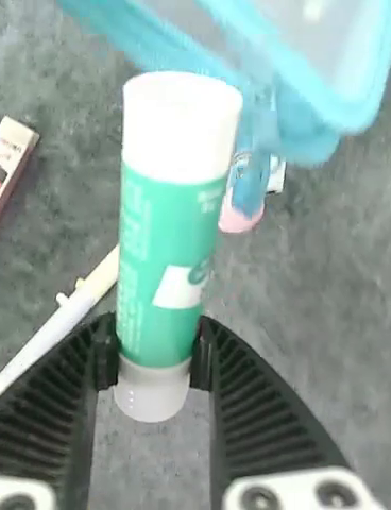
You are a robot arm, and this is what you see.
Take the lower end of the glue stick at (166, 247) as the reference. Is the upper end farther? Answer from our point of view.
No.
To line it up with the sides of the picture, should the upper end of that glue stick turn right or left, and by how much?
Turn it 6° left.
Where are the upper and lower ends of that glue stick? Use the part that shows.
(186, 72) and (146, 421)
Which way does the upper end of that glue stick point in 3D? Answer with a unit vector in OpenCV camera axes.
(0.13, -0.79, -0.60)
